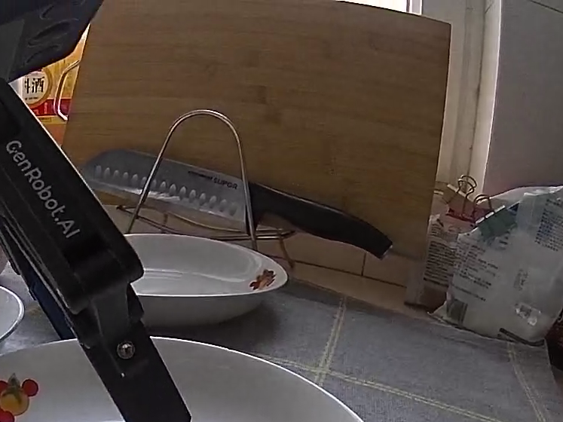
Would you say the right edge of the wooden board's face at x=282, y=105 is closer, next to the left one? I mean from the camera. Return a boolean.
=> true
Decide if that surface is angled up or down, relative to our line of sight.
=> up
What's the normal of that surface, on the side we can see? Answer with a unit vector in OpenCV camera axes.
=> x=-0.13, y=-0.22, z=-0.97
